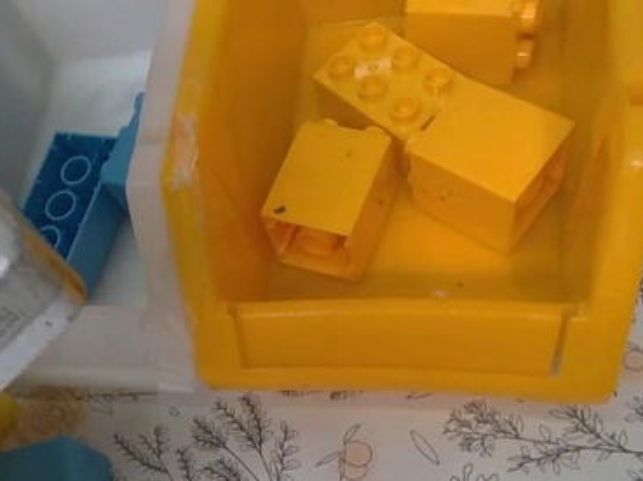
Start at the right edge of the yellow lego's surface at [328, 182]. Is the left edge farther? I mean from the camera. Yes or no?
Yes.
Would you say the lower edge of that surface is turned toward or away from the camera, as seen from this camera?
Toward.
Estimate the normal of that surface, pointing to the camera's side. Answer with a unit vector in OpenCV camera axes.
x=-0.13, y=-0.50, z=-0.86
